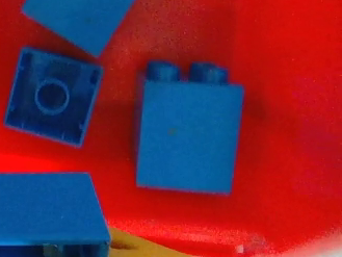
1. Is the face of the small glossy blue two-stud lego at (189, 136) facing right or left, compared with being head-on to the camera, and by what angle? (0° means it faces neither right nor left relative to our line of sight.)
Right by 10°.
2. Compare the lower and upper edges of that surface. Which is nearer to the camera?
Upper.
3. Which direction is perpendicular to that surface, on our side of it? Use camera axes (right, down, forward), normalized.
x=0.14, y=0.25, z=-0.96
